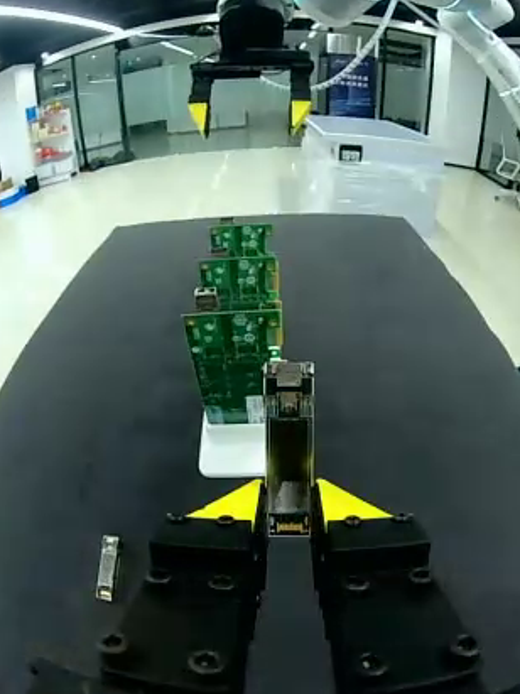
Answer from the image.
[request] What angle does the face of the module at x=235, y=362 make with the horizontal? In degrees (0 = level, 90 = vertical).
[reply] 89°.
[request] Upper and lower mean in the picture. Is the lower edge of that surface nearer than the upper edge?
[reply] No.
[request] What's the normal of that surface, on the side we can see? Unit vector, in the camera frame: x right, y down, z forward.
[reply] (0.04, 0.63, -0.77)
